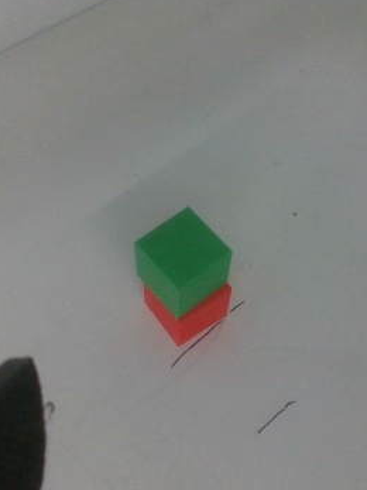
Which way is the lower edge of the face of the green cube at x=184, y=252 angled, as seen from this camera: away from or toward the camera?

Toward the camera

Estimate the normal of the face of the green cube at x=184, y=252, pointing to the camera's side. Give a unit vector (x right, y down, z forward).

(0.03, -0.38, -0.93)

